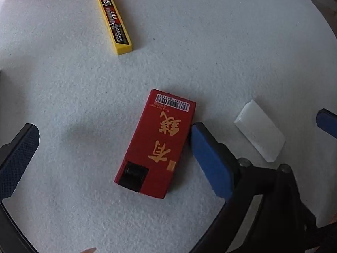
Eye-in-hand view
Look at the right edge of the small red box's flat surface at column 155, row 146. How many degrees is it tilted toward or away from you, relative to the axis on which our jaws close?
Toward by 8°
